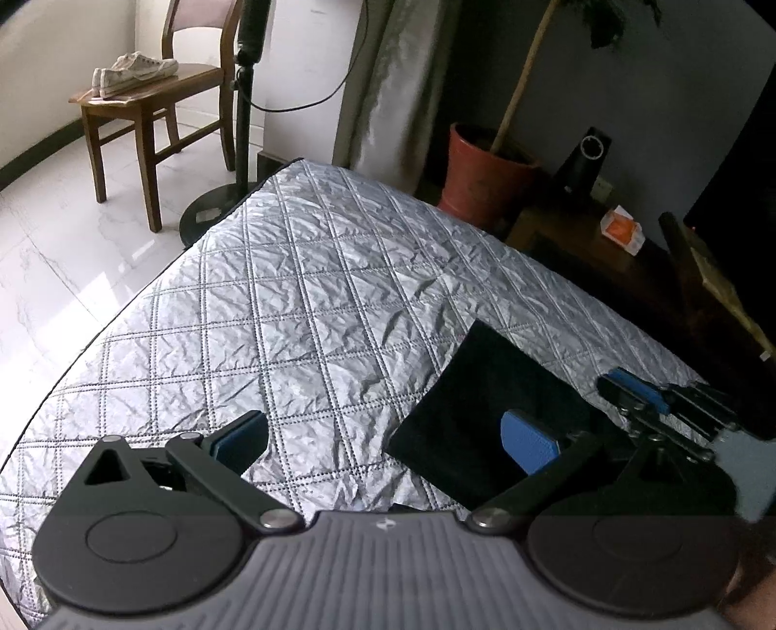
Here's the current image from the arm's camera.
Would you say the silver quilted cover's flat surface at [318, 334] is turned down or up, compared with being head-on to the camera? up
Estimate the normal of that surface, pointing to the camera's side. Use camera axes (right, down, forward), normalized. (0.22, -0.61, -0.76)
